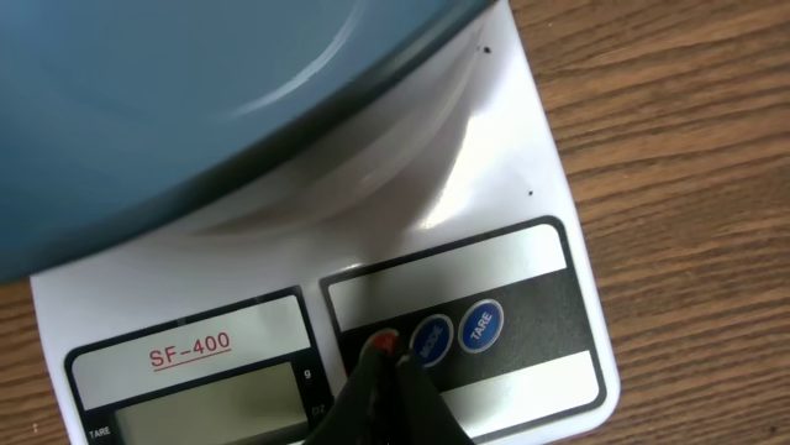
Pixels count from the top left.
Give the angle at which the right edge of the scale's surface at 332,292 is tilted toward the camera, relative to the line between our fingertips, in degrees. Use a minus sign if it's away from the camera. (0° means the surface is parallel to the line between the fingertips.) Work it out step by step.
Normal (right, down, forward): (0.01, 0.01, -1.00)
Line between the fingertips: (1.00, 0.01, 0.00)
Result: -1
